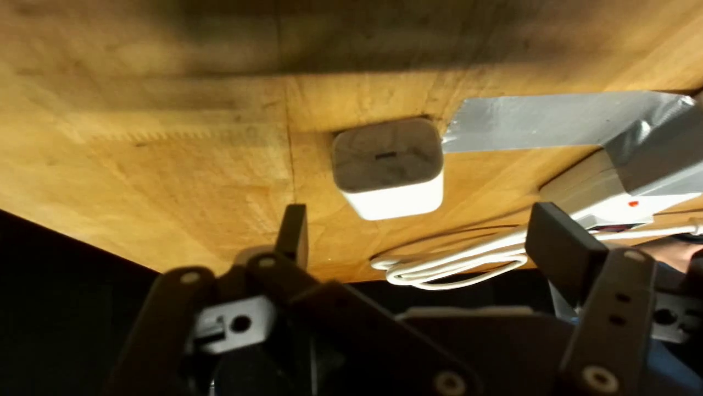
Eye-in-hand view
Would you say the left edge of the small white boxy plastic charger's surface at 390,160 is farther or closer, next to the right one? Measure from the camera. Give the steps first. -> Normal (right, down, forward): (-0.23, -0.24, -0.94)
Result: Farther
